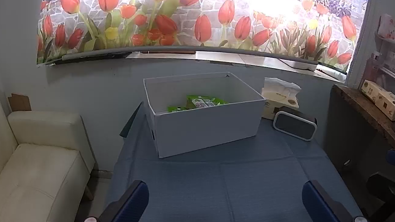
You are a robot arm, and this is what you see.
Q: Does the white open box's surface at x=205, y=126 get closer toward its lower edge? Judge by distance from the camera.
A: Nope
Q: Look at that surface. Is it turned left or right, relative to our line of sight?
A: Right
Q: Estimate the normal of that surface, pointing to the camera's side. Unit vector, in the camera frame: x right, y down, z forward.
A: [0.36, 0.49, -0.79]
